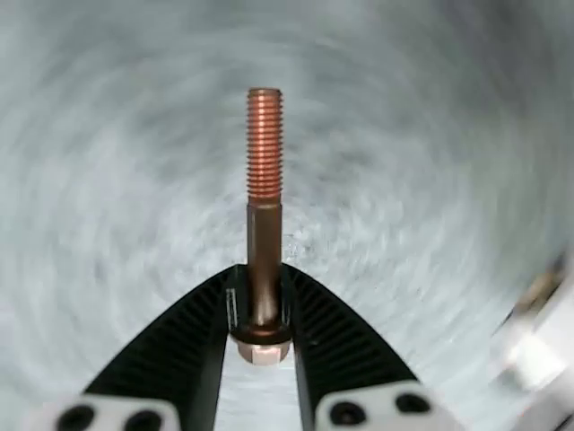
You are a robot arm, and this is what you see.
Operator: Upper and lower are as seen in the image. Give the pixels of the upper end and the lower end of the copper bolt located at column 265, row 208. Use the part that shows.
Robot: column 265, row 88 and column 264, row 327
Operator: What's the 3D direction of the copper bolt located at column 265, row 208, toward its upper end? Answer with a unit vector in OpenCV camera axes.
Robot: [0.02, -0.97, -0.23]
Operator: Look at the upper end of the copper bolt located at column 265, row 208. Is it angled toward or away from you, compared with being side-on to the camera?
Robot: Toward me
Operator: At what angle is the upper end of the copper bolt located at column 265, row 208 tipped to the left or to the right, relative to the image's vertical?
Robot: 0 degrees
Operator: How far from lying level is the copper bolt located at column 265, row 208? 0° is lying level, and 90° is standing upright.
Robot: 15 degrees
